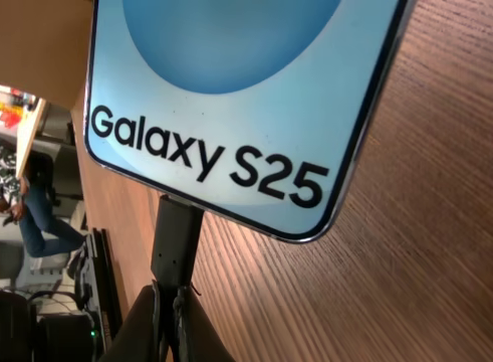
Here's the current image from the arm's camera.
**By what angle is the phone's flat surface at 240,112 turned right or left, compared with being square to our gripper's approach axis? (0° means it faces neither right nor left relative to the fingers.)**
Left by 34°.

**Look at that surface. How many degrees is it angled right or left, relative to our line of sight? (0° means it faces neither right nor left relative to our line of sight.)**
Left by 21°.

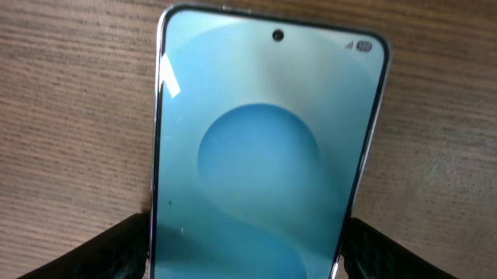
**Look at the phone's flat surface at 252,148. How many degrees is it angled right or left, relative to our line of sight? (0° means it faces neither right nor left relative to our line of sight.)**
Right by 2°.

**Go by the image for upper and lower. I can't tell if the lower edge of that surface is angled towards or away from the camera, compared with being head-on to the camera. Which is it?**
Away from the camera.

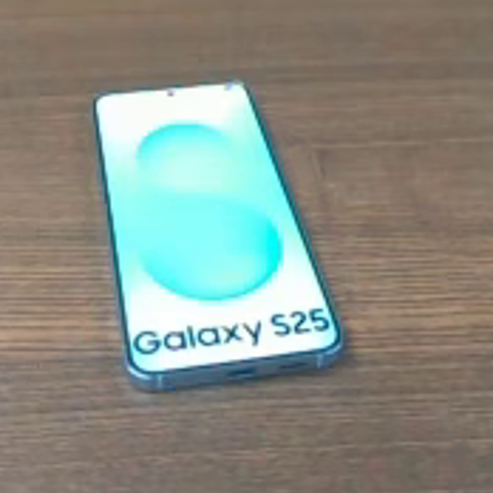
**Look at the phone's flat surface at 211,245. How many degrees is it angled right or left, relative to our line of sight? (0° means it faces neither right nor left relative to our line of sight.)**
Right by 2°.

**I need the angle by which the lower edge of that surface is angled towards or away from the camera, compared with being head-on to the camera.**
Towards the camera by 44°.

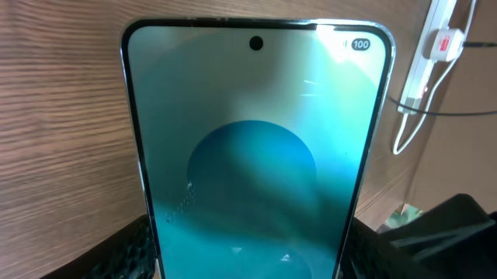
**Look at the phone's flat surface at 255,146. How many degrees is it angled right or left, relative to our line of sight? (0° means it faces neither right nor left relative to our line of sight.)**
Right by 2°.

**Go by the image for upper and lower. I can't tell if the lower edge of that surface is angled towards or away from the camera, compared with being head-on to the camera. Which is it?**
Away from the camera.

